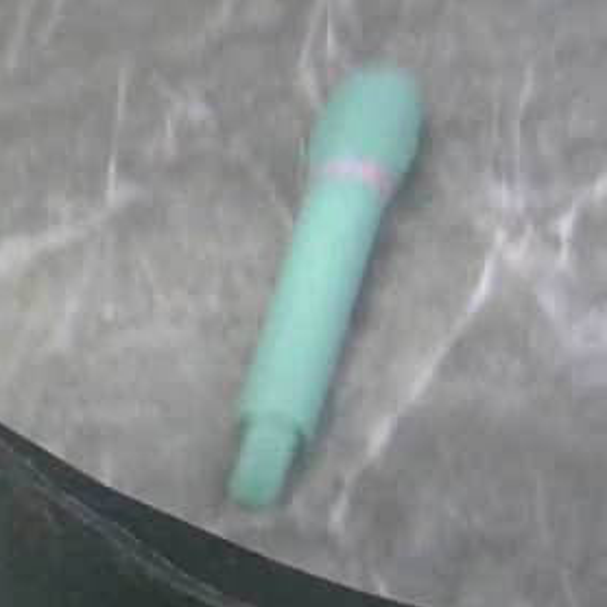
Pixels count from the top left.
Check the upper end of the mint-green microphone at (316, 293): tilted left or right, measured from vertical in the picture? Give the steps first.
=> Ends: upper (384, 67); lower (252, 505)
Result: Right
